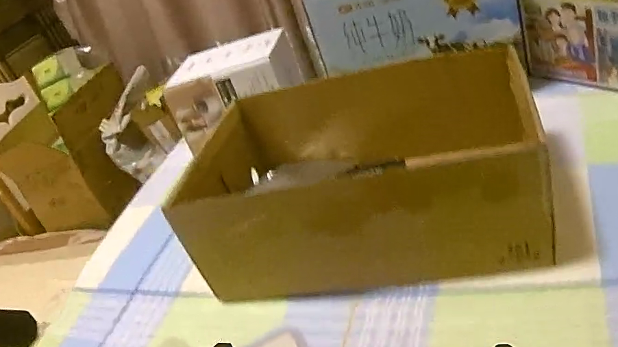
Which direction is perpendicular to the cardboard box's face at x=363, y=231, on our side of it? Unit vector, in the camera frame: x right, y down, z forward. [-0.19, 0.59, -0.79]
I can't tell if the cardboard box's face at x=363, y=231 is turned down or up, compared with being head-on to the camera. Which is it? down
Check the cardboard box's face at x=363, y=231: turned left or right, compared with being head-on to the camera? left
